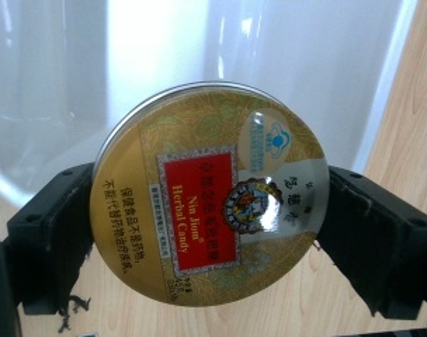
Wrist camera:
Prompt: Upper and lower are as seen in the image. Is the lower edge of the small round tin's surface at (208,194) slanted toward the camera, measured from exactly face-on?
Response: no

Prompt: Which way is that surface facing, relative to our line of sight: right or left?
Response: right

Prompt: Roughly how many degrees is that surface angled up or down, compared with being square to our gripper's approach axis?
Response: 4 degrees down

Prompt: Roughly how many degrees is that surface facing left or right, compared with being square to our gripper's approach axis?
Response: 5 degrees right

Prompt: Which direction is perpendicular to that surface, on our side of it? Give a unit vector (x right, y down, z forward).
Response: [0.21, 0.35, -0.91]

